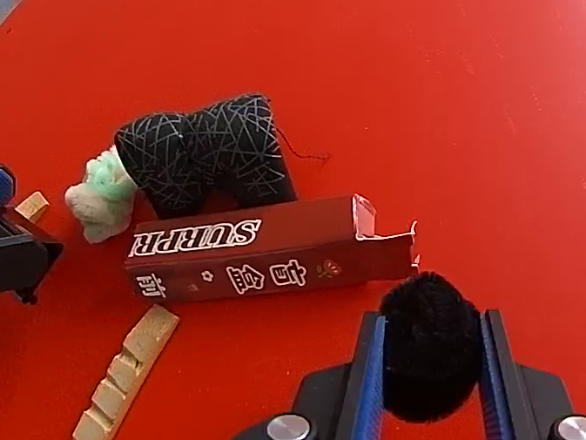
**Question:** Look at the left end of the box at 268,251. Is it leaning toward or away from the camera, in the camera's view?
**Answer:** away

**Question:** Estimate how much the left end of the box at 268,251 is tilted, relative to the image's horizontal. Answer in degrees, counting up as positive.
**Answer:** -7

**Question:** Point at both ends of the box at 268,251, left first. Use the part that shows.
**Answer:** 124,267 and 414,233

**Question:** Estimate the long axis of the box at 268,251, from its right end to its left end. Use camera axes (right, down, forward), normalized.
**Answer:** [-0.96, 0.12, 0.26]

